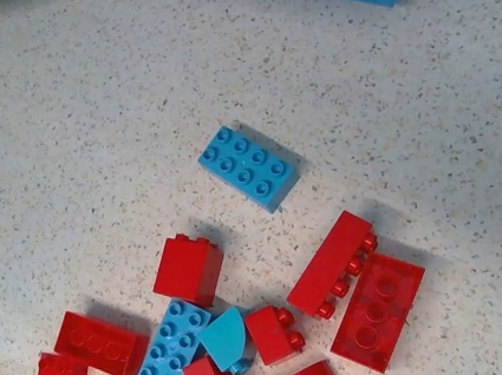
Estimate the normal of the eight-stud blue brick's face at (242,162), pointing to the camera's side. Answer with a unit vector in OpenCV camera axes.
[-0.28, -0.36, -0.89]

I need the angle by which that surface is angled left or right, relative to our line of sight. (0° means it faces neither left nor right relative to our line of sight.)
left by 19°

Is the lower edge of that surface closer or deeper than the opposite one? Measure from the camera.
closer

